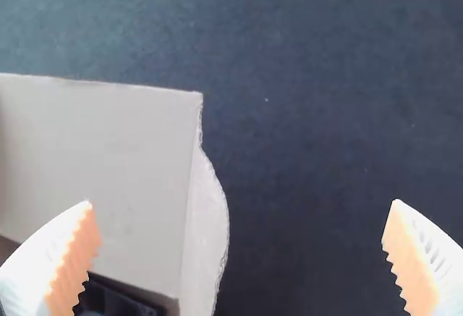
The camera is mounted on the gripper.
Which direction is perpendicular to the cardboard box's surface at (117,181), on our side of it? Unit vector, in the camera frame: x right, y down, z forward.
(-0.19, 0.23, -0.95)
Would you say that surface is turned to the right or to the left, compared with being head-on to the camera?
Left.
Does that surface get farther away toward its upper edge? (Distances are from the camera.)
No.
